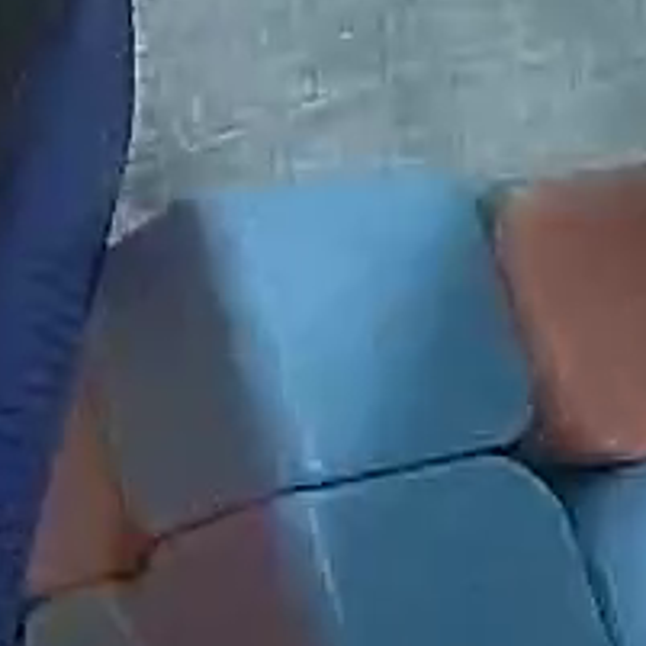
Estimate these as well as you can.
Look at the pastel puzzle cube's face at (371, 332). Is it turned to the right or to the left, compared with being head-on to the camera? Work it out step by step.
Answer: Normal (right, down, forward): [0.34, -0.17, -0.92]
Result: right
